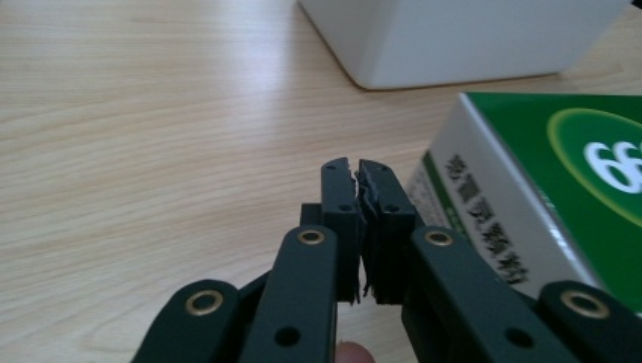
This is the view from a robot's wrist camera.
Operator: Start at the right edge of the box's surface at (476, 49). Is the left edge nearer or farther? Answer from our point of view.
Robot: nearer
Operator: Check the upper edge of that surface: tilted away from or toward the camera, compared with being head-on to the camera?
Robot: toward the camera
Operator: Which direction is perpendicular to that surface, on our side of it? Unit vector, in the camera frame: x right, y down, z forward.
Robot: x=0.32, y=0.80, z=-0.51
